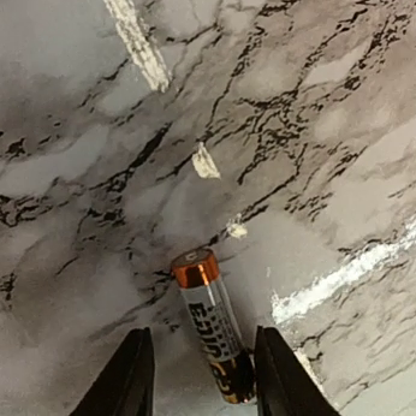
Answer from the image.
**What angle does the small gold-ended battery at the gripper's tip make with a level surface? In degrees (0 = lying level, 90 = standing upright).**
1°

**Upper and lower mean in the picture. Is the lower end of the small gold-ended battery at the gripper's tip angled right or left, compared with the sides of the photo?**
right

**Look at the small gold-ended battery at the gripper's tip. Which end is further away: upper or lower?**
lower

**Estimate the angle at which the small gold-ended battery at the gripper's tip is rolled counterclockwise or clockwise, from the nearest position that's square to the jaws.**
counterclockwise by 17°

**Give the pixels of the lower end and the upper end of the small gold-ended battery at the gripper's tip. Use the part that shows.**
(244, 402) and (189, 251)

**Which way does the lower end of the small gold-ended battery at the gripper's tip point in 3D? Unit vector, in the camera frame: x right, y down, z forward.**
[0.30, 0.93, 0.24]

